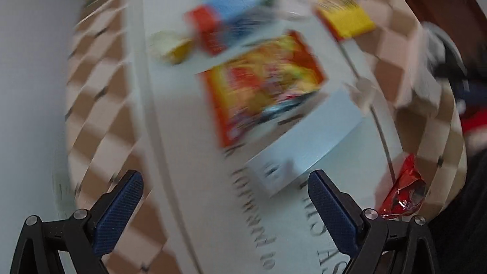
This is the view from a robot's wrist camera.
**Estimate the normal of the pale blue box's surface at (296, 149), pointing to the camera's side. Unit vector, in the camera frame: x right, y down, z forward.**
(-0.04, -0.11, -0.99)

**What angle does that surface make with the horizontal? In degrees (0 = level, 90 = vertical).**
4 deg

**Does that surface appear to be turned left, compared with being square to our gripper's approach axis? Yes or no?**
yes

